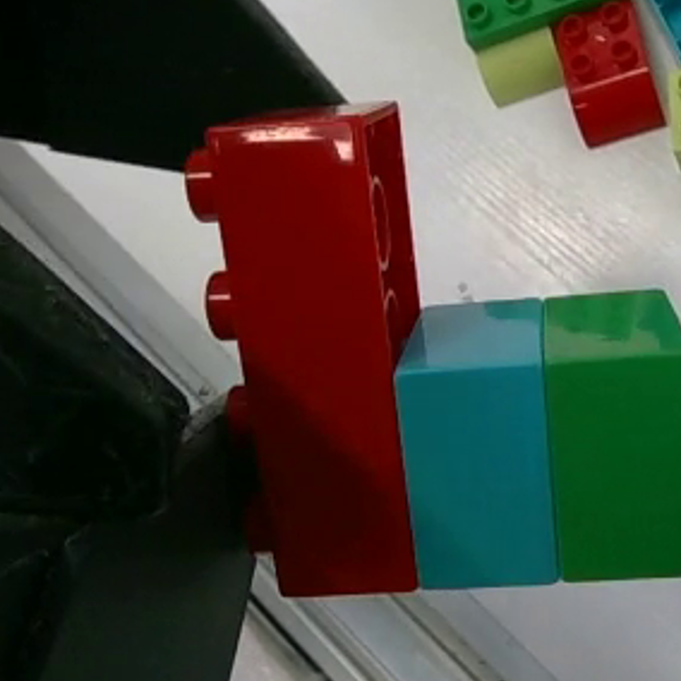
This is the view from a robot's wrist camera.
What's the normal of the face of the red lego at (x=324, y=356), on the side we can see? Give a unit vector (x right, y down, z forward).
x=-0.20, y=0.28, z=-0.94
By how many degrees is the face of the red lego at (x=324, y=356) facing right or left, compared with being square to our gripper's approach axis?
Left by 2 degrees.
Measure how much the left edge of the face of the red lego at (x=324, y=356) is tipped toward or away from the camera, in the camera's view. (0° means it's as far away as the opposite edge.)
Away by 13 degrees.
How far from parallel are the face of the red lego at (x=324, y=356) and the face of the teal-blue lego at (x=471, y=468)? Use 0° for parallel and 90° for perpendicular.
2 degrees.
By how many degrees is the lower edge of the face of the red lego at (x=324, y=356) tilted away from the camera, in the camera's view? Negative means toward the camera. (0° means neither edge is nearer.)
18
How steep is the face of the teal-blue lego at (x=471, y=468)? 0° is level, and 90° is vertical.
33 degrees.
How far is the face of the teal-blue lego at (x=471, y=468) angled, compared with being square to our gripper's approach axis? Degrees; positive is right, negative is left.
-2
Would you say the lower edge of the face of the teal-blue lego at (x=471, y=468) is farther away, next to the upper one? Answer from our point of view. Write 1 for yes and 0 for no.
1
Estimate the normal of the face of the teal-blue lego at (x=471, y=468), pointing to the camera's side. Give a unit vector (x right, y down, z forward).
x=-0.20, y=0.31, z=-0.93
